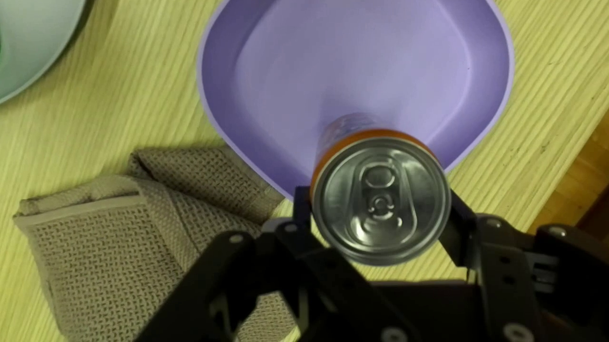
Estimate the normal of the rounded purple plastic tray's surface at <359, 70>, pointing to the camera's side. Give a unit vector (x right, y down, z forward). x=0.04, y=0.25, z=-0.97
